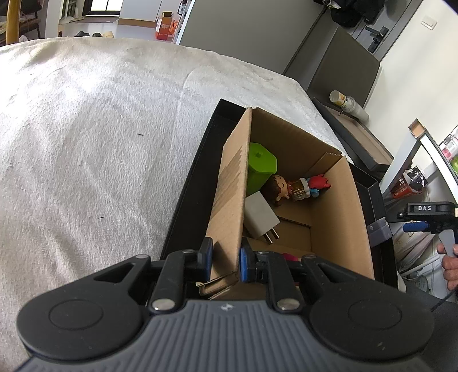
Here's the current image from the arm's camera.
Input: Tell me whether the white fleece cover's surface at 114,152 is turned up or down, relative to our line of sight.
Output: Up
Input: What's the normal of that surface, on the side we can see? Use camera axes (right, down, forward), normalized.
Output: x=0.38, y=-0.59, z=-0.71
